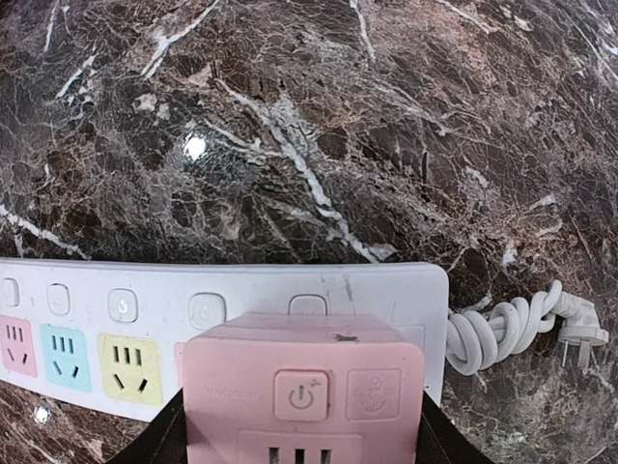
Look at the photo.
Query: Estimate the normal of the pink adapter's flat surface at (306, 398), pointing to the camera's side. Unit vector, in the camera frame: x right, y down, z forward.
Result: x=0.01, y=-0.11, z=-0.99
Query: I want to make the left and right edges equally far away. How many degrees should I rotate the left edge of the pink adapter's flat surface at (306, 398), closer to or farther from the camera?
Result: 0°
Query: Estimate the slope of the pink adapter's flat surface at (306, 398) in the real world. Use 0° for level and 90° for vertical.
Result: 4°
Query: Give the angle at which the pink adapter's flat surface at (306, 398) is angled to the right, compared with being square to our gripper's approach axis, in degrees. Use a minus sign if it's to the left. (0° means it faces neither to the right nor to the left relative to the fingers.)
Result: -1
